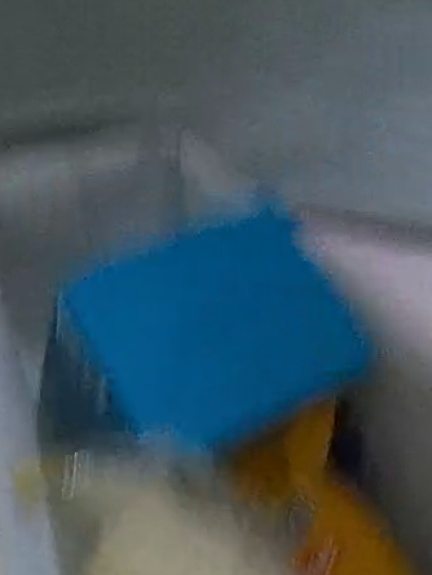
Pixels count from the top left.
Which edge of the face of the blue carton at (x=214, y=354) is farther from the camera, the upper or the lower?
The upper edge
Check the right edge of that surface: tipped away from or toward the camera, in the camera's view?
Away from the camera
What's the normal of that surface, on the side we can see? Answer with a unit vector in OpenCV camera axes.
x=0.27, y=-0.71, z=-0.65
